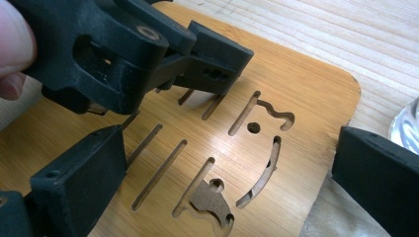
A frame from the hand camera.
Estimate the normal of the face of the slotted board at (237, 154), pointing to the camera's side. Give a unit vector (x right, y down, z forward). [-0.07, -0.42, -0.90]
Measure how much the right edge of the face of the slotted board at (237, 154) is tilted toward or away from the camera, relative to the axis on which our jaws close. toward the camera by 4°
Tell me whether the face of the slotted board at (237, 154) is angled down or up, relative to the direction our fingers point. up
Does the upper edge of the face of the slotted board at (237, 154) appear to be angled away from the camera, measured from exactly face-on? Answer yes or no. yes
